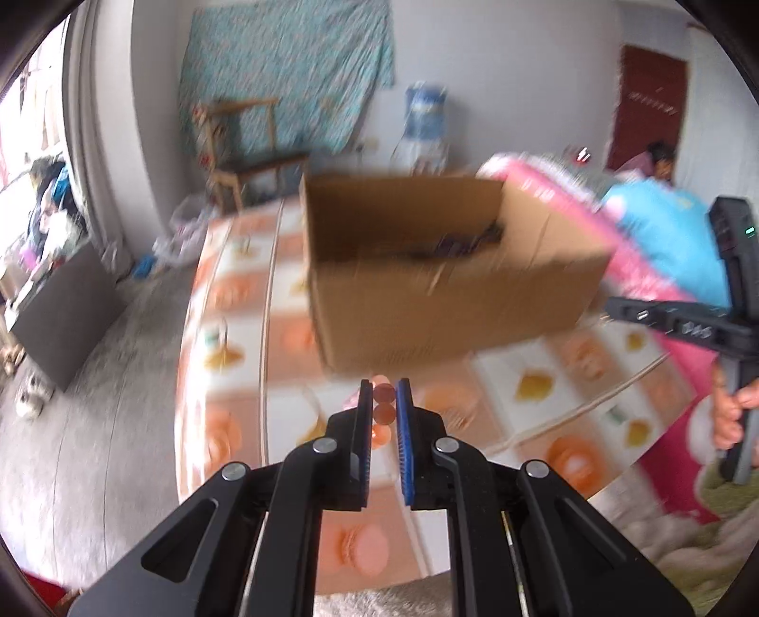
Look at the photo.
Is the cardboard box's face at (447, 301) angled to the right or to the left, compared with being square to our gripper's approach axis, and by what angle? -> 15 degrees to the right.
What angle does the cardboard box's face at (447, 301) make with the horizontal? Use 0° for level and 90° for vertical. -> 89 degrees.
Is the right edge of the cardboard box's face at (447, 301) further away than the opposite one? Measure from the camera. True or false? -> True.
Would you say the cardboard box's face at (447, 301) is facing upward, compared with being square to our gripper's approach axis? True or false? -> False.
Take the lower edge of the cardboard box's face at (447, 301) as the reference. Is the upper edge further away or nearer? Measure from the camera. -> Nearer.
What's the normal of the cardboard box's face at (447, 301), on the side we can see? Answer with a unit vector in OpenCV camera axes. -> x=0.23, y=0.68, z=-0.69
